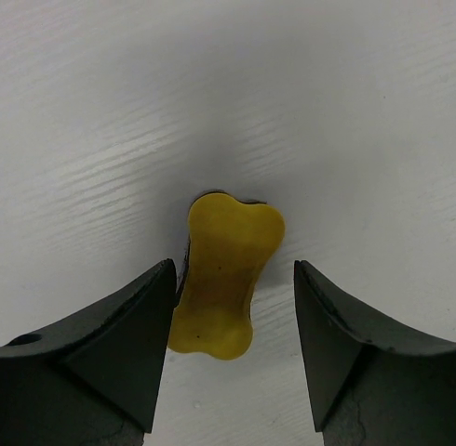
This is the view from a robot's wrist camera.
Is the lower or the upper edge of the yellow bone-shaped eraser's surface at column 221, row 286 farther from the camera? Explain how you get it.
Normal (right, down, forward): [0.05, 0.20, -0.98]
Result: the lower edge
